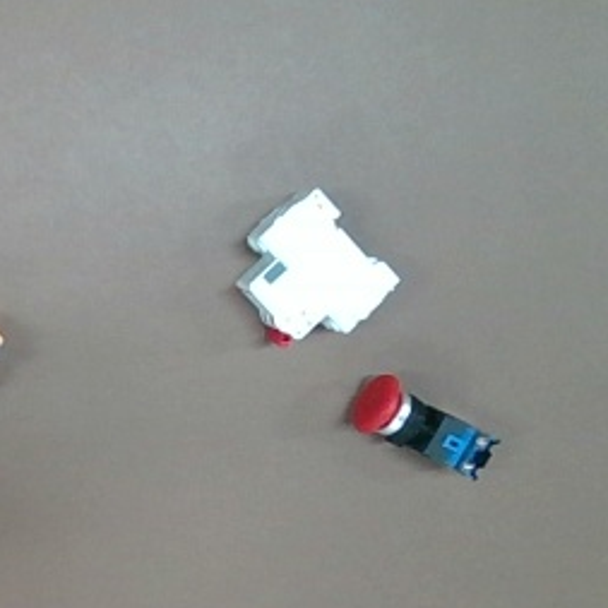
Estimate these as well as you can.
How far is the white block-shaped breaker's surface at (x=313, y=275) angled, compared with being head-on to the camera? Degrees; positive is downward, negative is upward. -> 2
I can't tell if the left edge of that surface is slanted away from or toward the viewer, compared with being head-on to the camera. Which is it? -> Toward.
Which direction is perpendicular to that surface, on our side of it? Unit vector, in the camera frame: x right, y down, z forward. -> (0.33, 0.06, -0.94)
